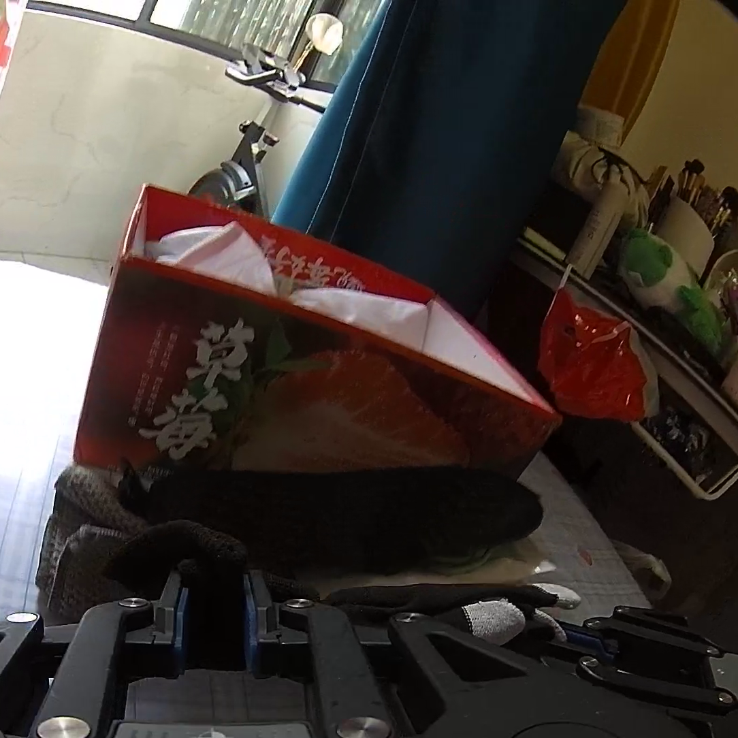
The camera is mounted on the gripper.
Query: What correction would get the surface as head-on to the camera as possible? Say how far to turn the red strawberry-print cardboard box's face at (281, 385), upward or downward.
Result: Turn it 31 degrees upward.
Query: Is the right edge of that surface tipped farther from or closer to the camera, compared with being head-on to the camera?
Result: Farther from the camera.
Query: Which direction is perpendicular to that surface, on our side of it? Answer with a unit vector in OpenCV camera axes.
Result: x=0.31, y=0.48, z=-0.82
